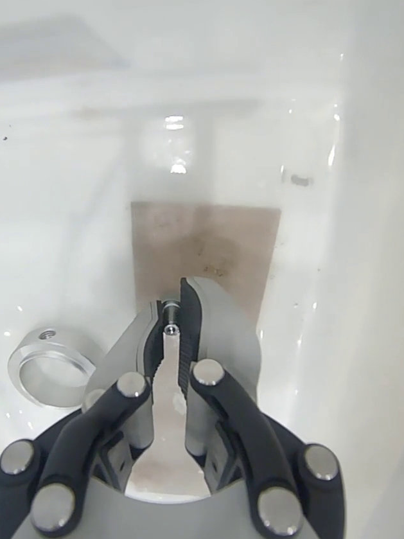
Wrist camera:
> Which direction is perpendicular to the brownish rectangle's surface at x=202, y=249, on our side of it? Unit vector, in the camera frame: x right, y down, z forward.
x=0.08, y=0.43, z=-0.90
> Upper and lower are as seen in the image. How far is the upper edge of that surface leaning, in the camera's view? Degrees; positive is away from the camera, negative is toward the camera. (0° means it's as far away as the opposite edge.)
-22
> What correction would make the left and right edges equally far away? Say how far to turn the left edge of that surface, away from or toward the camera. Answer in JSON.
{"turn": "away", "degrees": 5}
